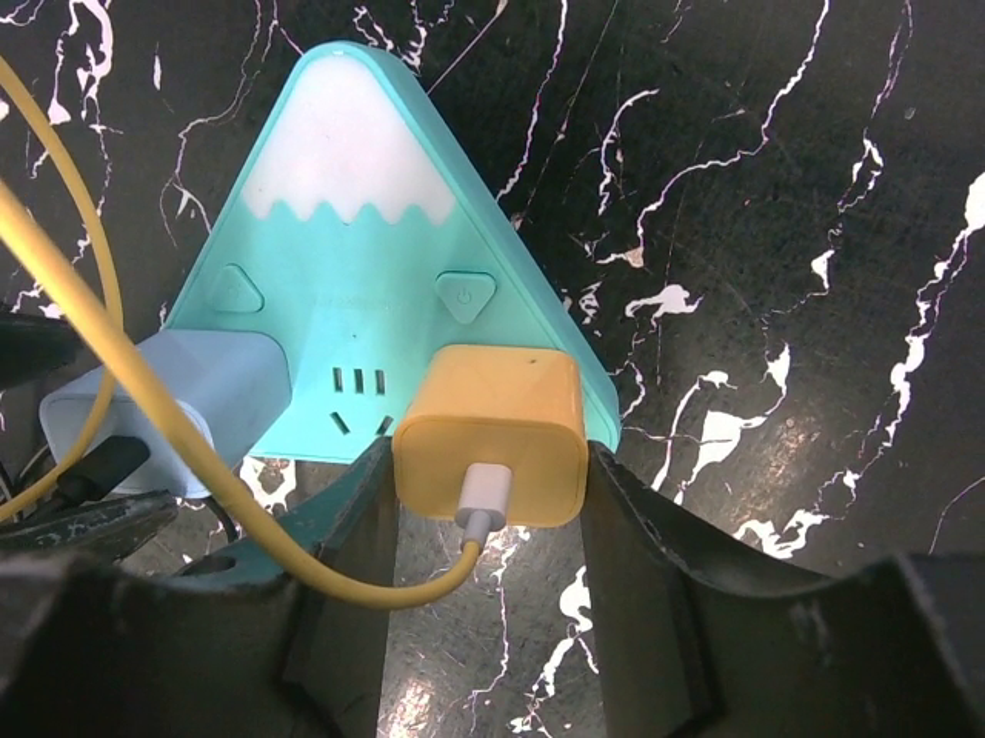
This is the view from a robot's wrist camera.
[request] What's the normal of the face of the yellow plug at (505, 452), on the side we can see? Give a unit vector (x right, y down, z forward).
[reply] [-0.10, 0.34, -0.93]
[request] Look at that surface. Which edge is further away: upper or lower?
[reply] the lower edge
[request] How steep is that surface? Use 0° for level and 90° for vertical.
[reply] 10 degrees
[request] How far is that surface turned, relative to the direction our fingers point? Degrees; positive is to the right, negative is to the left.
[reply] -6
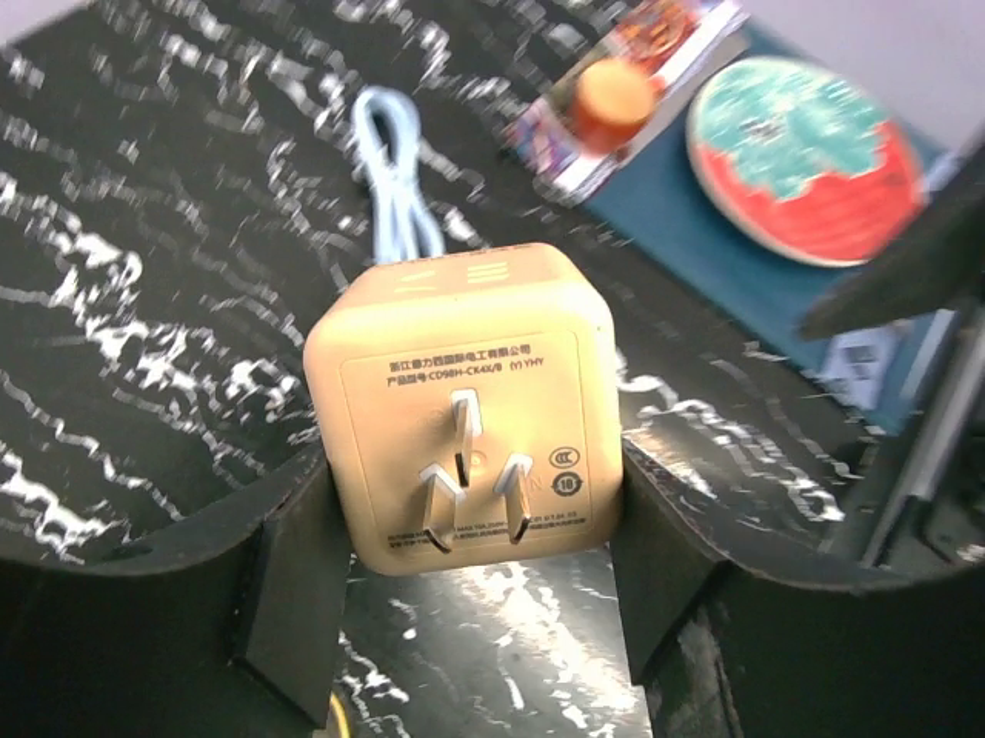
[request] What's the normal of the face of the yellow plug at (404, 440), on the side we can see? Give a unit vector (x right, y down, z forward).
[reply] [0.01, 0.35, -0.94]
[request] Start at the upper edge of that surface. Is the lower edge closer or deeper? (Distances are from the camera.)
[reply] deeper
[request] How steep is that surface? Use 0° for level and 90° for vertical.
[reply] 42 degrees
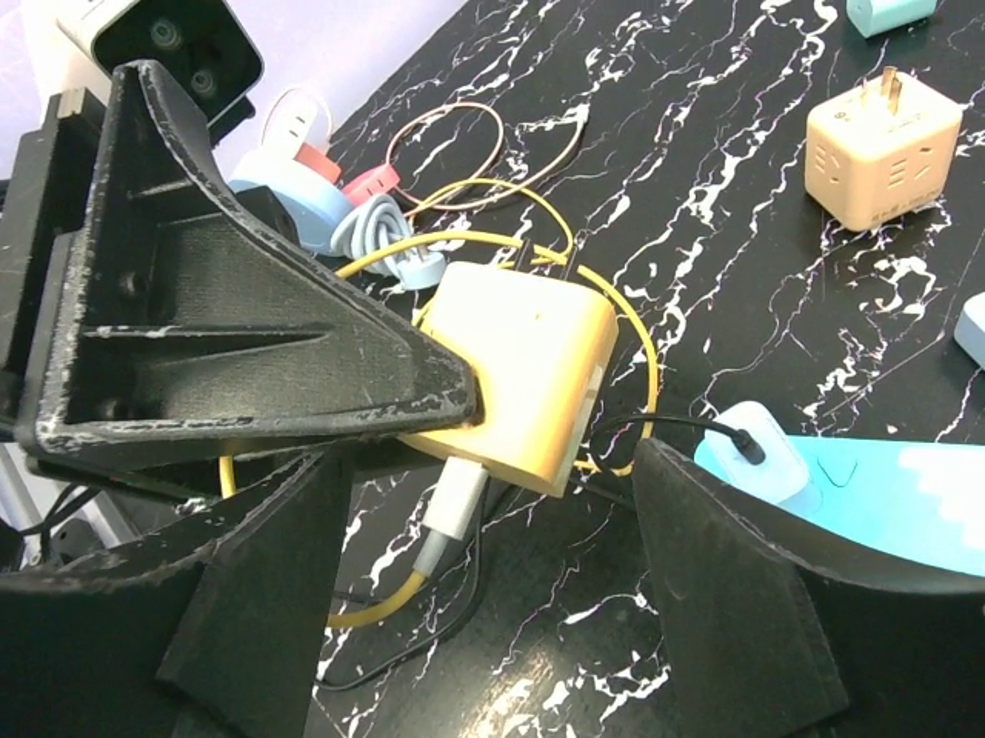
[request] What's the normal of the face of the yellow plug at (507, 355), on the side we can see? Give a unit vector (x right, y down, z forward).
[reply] [-0.27, -0.37, -0.89]
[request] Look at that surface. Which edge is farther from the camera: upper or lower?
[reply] the upper edge
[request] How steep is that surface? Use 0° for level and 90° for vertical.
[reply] 10 degrees
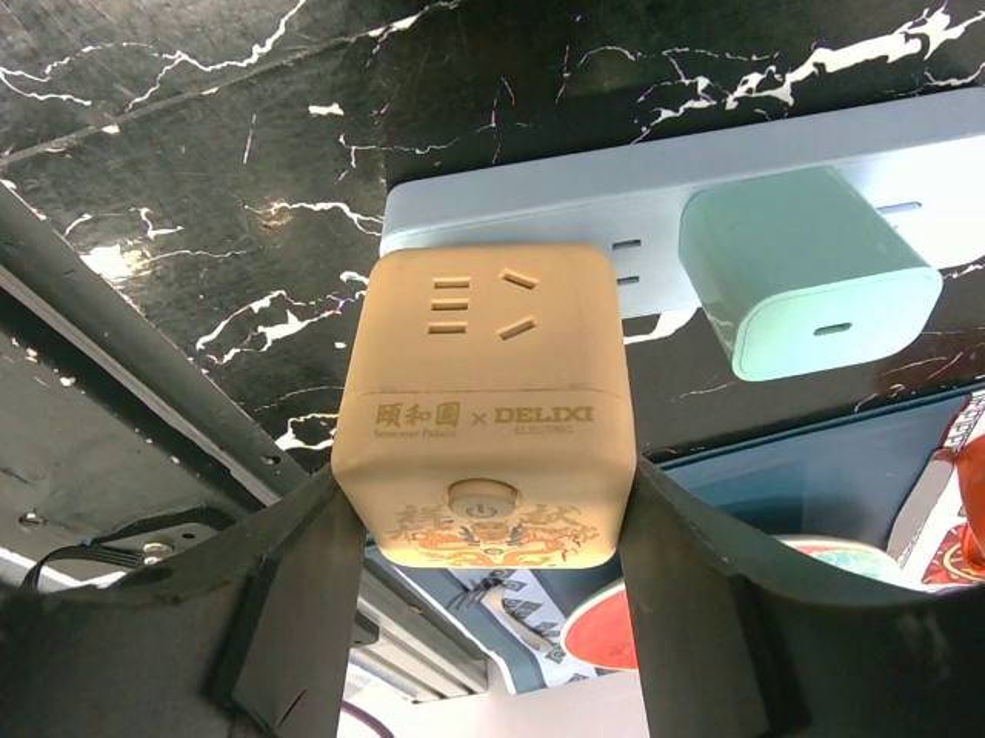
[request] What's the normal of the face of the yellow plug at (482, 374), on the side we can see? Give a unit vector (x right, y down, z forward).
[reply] [-0.07, -0.63, -0.78]
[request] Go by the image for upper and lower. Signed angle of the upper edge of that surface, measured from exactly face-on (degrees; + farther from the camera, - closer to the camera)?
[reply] 39
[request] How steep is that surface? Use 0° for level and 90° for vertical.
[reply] 87 degrees
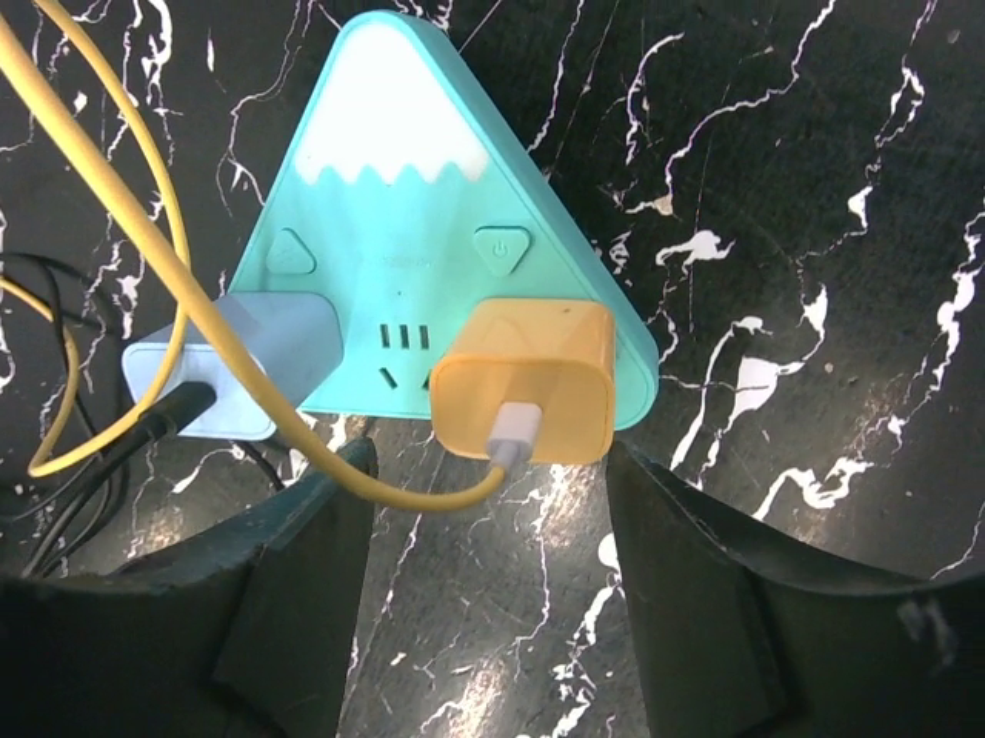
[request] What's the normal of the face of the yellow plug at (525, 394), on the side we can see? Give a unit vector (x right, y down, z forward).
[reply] [-0.22, 0.31, -0.92]
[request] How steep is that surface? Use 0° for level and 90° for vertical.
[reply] 7 degrees
